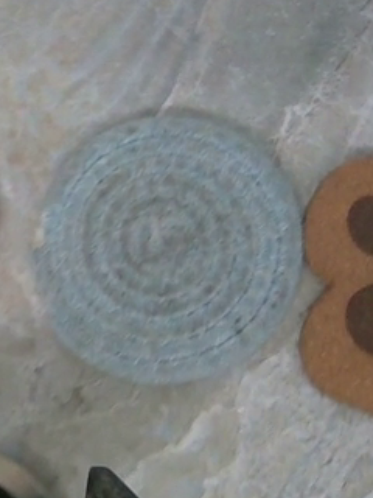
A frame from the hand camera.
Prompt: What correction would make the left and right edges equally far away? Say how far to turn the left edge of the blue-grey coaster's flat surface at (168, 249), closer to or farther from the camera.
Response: Turn it 2° farther from the camera

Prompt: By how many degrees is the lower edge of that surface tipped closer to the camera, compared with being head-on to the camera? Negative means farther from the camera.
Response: 7

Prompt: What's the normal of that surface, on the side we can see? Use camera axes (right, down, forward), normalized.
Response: x=0.06, y=-0.12, z=-0.99

